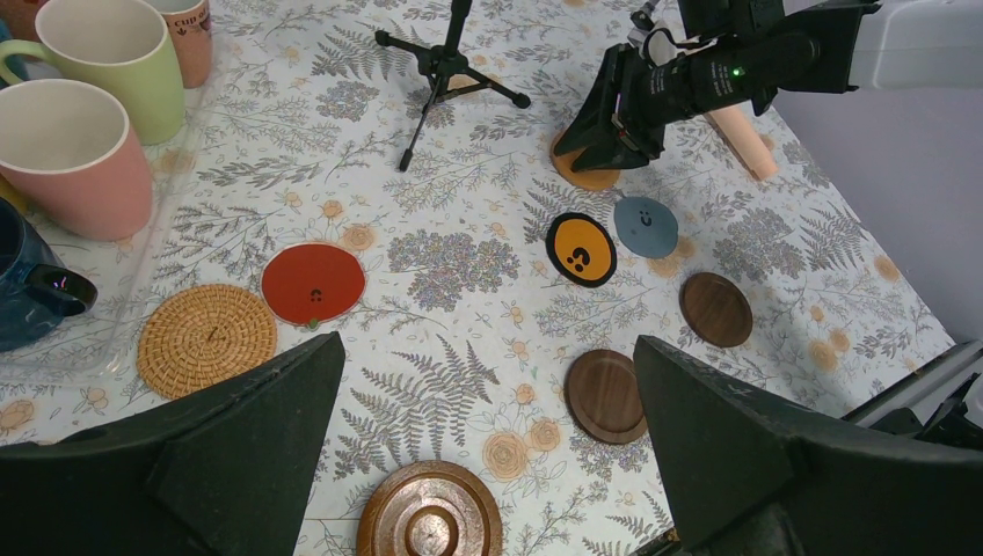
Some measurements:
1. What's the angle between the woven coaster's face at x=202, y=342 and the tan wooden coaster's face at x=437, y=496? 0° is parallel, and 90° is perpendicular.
2 degrees
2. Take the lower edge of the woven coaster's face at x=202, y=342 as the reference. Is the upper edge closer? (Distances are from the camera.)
No
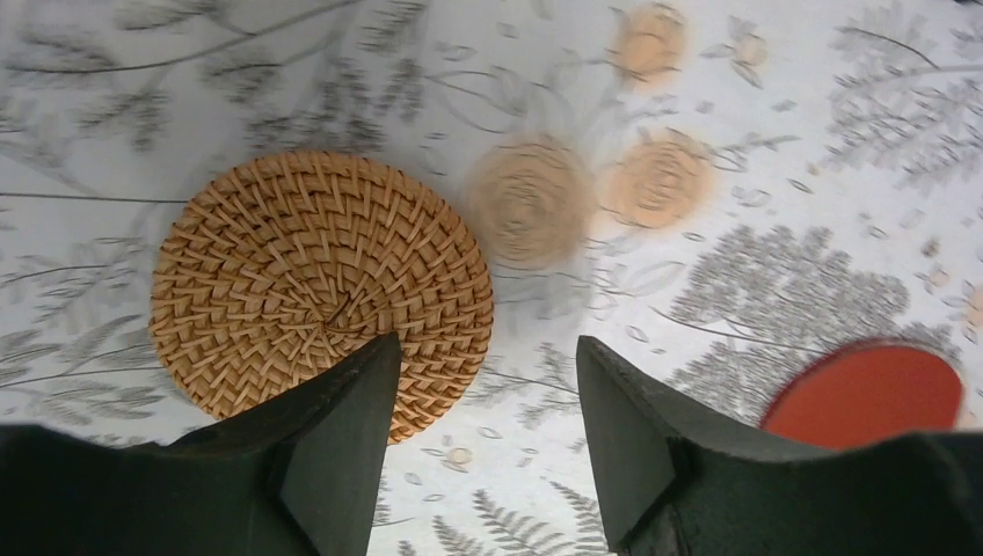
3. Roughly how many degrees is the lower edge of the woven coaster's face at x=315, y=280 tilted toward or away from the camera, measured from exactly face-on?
Away by 20 degrees
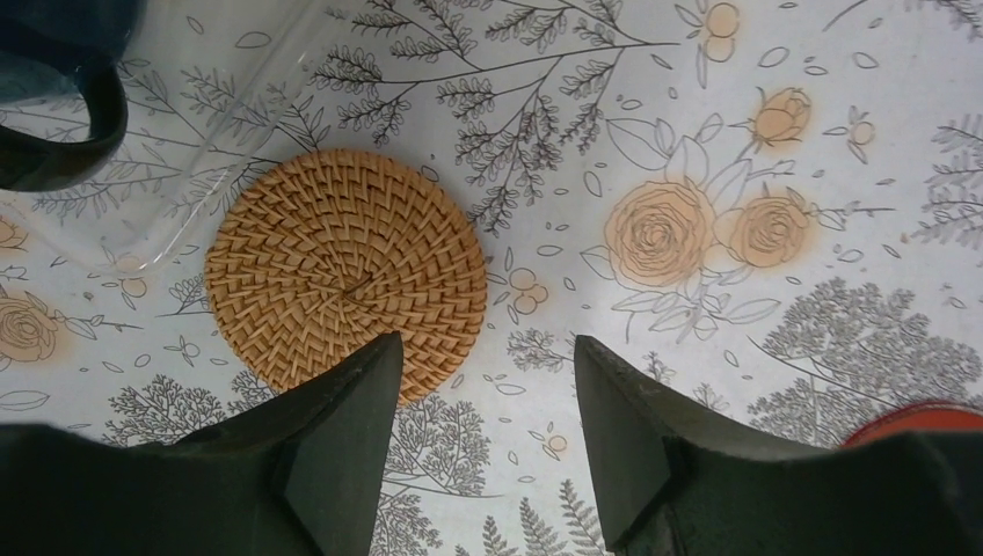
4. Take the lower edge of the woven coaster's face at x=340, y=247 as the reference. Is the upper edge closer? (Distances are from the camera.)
Yes
